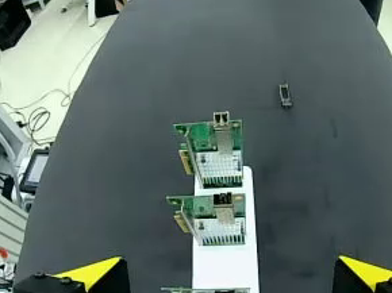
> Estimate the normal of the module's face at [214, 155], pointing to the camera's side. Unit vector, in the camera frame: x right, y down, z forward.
[-0.08, 0.83, -0.55]
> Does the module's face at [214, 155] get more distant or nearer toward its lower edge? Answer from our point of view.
more distant
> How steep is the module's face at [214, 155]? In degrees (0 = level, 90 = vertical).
90 degrees
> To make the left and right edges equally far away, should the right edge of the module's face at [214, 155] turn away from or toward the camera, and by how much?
turn it 5 degrees away from the camera
